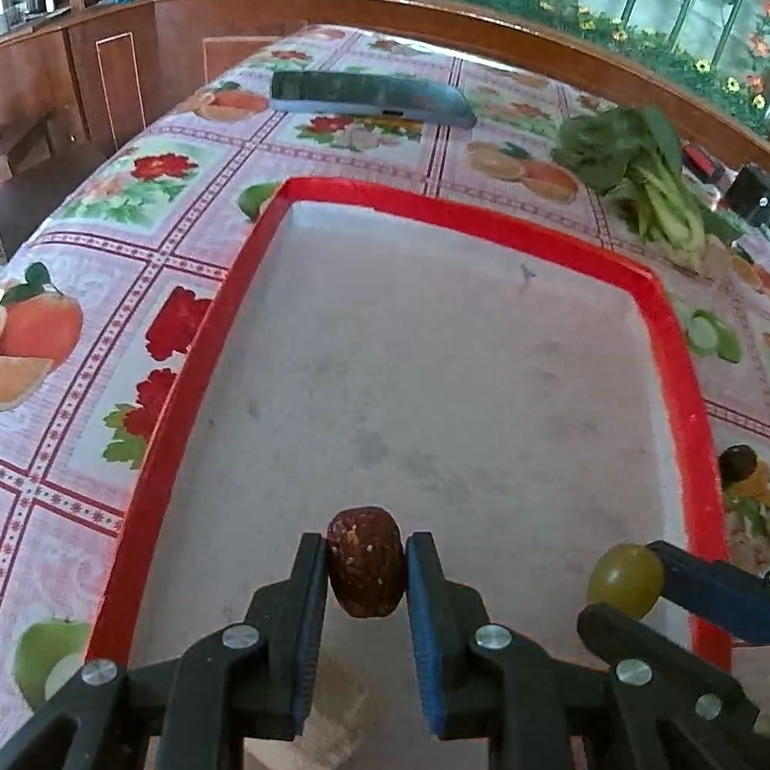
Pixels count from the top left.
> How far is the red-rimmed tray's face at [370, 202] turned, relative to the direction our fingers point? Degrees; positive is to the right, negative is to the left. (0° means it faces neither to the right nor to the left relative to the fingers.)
7
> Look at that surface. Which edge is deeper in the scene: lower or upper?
The upper edge.
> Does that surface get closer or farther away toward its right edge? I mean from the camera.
Farther away.
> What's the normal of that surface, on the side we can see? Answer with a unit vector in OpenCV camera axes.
x=0.14, y=-0.52, z=-0.84
